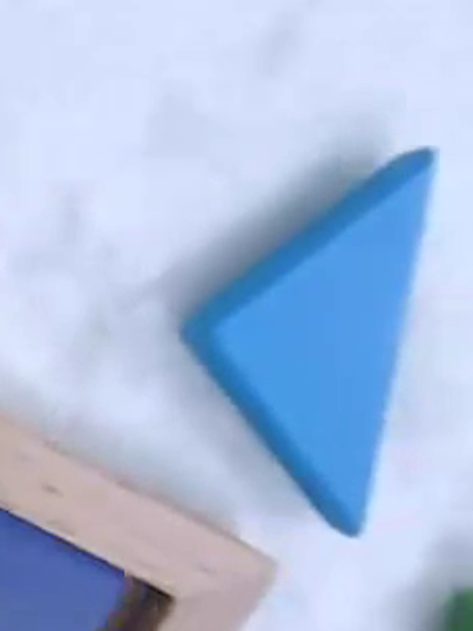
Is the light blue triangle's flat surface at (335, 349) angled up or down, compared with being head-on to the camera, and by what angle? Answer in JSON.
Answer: {"direction": "down", "degrees": 6}
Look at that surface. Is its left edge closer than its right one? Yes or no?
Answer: Yes.
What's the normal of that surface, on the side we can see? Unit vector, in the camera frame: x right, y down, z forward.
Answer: (0.39, 0.05, -0.92)
